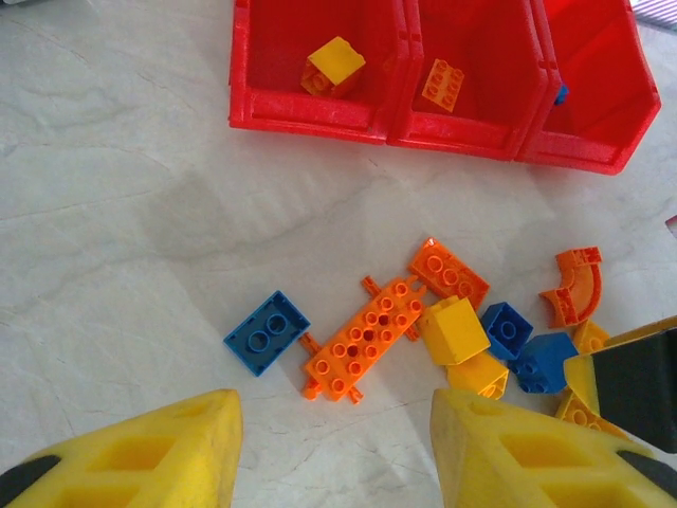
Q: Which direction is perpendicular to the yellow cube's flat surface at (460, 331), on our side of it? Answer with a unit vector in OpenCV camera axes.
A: (0.30, -0.28, -0.91)
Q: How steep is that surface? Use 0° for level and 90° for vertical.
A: 0°
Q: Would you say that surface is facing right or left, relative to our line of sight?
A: Right
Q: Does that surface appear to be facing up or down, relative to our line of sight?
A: Up
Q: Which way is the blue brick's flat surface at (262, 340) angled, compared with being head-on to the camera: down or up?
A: Up
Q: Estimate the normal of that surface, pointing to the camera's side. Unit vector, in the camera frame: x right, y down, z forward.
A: (0.20, -0.36, -0.91)
